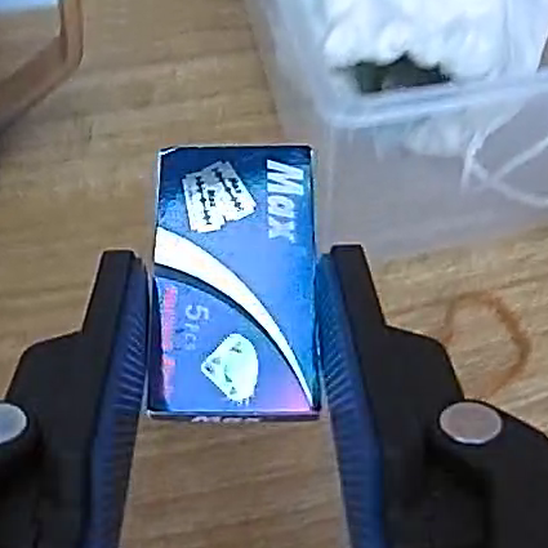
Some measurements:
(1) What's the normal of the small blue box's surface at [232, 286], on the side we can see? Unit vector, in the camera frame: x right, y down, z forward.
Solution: (-0.01, -0.28, -0.96)
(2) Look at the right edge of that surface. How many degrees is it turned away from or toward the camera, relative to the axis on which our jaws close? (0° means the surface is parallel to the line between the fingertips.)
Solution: toward by 4°
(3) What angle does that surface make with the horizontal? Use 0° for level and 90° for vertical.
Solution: 16°
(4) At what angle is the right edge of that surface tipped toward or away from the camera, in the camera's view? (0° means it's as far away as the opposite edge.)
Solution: toward by 4°
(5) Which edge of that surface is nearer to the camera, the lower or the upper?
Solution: lower
